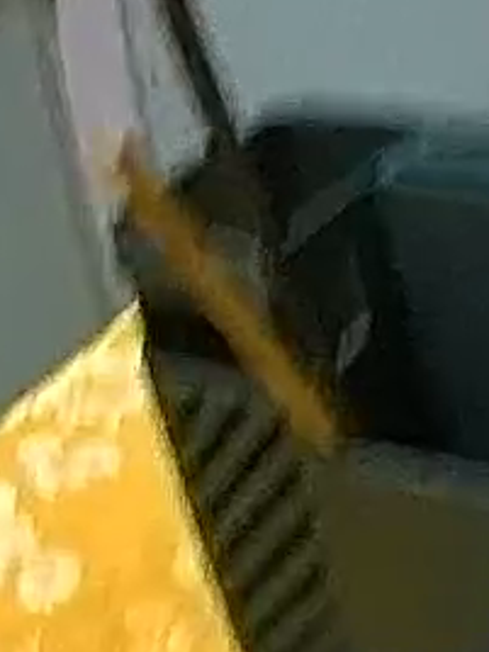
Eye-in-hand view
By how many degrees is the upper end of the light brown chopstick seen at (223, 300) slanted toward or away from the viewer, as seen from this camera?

Toward the viewer by 36 degrees

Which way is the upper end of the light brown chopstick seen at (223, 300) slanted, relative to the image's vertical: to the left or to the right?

To the left

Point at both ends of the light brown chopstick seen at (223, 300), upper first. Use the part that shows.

(112, 148) and (340, 448)

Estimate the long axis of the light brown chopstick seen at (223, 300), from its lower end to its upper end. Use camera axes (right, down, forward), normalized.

x=-0.50, y=-0.63, z=-0.60

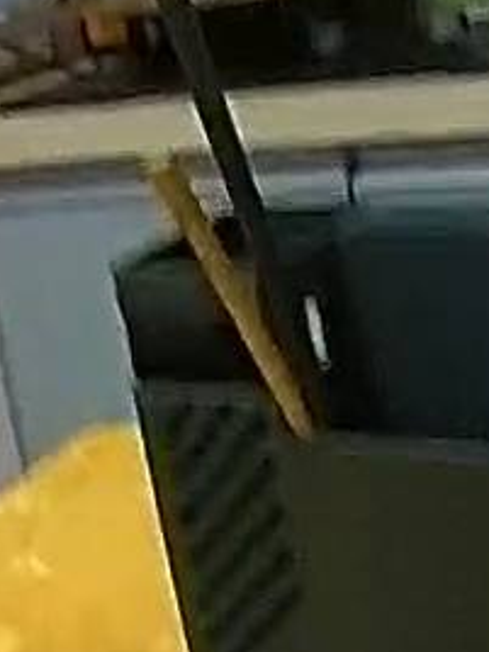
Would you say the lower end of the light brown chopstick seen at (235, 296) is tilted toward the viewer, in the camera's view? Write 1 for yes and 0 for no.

0

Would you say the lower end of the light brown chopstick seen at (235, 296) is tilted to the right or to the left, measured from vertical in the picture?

To the right

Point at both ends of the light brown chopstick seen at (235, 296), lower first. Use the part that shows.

(312, 435) and (158, 157)

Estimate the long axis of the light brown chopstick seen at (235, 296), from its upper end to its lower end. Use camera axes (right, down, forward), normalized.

x=0.43, y=0.76, z=0.49

